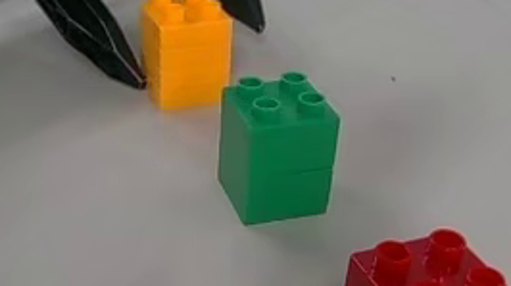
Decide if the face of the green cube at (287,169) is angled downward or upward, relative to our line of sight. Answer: down
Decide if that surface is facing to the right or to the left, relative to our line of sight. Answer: right
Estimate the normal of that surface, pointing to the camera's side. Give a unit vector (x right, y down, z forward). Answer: [0.31, 0.47, -0.83]
